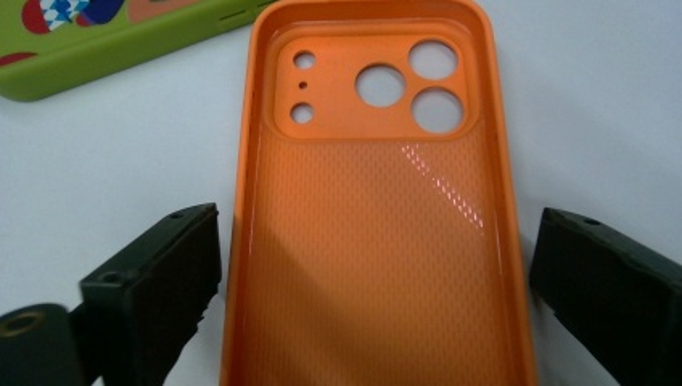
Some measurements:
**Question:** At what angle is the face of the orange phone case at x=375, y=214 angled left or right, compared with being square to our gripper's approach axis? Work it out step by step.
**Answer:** Normal (right, down, forward): (-0.06, -0.29, -0.95)
Fingers: (0.00, -0.31, 0.95)
Result: Left by 5 degrees.

